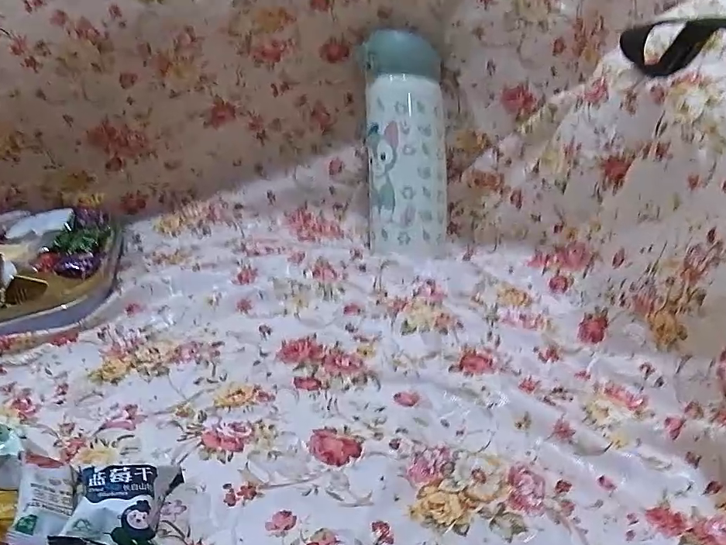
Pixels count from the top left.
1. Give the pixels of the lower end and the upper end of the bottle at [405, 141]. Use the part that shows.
[404, 254] and [400, 30]
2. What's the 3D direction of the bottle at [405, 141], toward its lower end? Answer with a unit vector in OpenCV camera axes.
x=-0.06, y=0.99, z=0.10
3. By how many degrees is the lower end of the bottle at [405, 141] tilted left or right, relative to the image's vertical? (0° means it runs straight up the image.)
Right by 1 deg.
